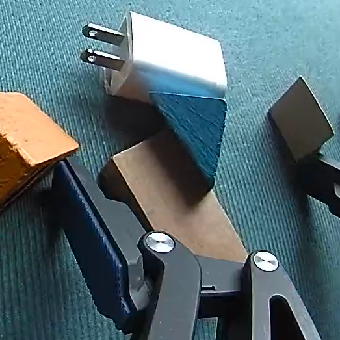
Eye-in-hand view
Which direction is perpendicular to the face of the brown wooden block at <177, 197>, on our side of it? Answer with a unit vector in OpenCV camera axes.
(0.44, -0.37, -0.82)
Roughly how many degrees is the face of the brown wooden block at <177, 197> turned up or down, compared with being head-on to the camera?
up by 20°
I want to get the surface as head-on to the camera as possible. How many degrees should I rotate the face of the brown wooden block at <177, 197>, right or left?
turn it left by 29°
